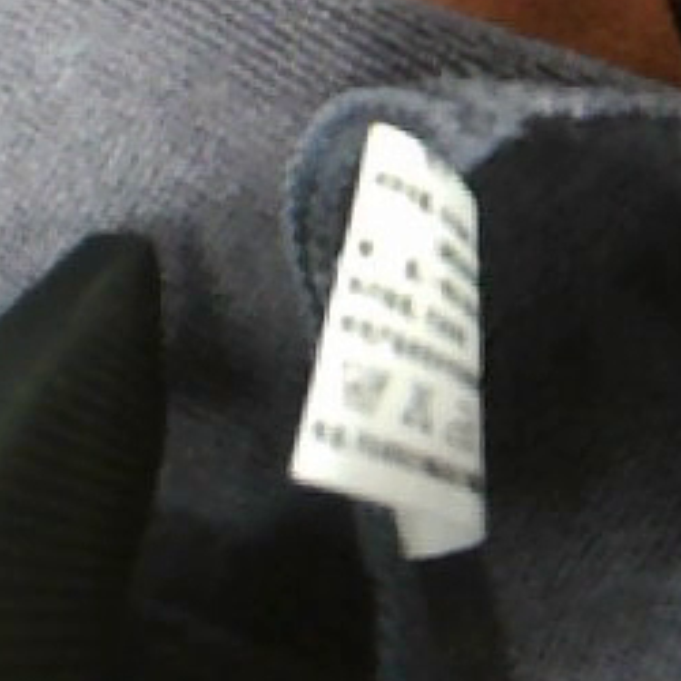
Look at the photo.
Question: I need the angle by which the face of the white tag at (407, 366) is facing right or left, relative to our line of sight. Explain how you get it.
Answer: Normal (right, down, forward): (0.74, -0.03, -0.67)
Result: 50 degrees right.

